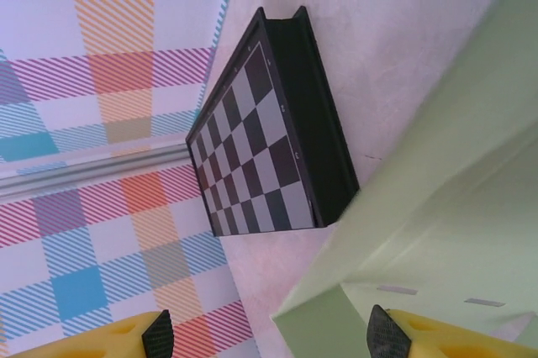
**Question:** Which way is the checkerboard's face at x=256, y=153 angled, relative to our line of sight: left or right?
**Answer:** Left

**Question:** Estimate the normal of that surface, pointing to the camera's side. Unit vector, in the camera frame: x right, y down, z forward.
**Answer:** (-0.87, 0.23, -0.43)

